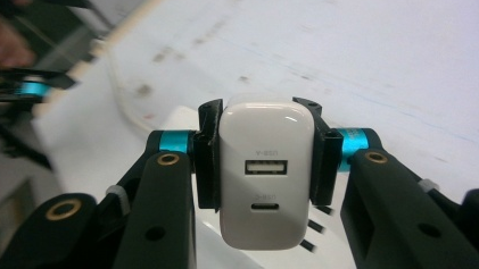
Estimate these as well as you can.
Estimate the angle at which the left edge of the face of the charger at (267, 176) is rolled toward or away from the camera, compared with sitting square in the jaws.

Away by 2 deg

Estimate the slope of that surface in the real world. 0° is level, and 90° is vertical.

46 deg

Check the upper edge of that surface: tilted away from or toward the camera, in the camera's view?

Toward

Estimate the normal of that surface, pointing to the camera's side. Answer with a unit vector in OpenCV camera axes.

[-0.03, 0.25, -0.97]

